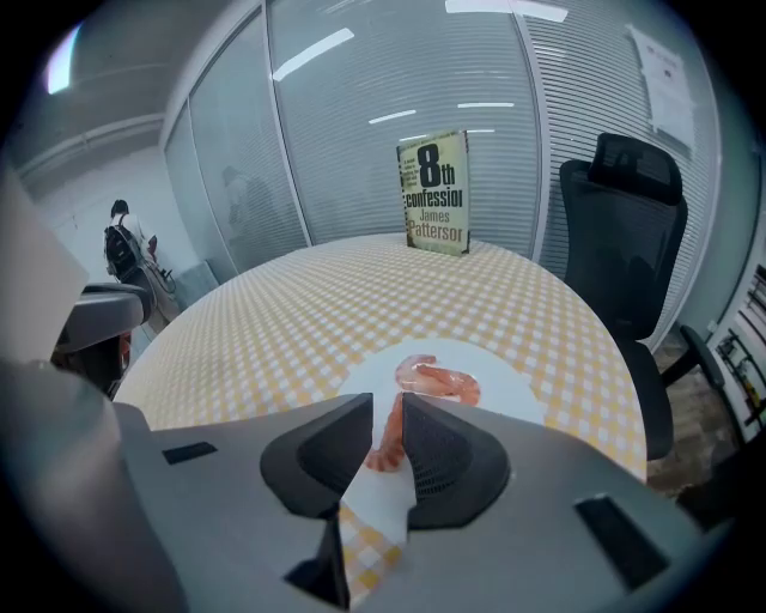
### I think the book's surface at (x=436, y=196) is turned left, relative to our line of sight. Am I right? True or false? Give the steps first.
Normal (right, down, forward): [-0.79, 0.42, -0.44]
Result: true

